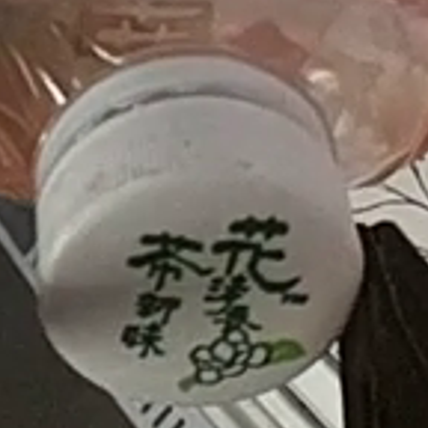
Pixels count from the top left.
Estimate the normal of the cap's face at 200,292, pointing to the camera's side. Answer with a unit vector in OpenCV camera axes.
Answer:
x=0.10, y=0.57, z=-0.81
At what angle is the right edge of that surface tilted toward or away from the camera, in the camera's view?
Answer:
7° away
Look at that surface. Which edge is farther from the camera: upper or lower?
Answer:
lower
